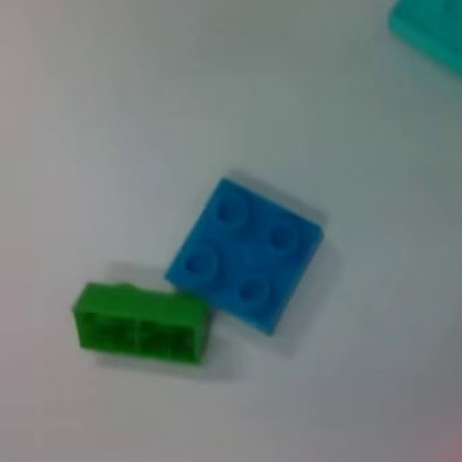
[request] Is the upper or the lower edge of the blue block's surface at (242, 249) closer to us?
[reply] lower
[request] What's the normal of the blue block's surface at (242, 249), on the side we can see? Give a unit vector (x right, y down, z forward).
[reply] (-0.10, -0.23, -0.97)
